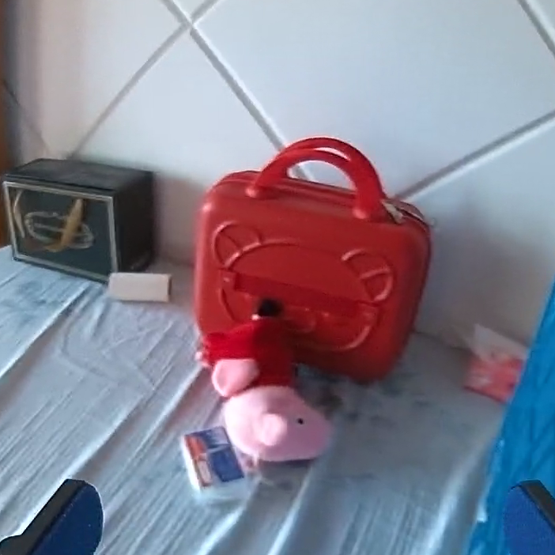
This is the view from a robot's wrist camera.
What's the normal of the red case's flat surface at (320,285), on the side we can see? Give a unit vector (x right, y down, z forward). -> x=-0.25, y=0.38, z=-0.89
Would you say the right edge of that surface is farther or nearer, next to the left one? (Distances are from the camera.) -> nearer
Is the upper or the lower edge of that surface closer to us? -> the upper edge
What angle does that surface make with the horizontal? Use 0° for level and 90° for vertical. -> 85 deg
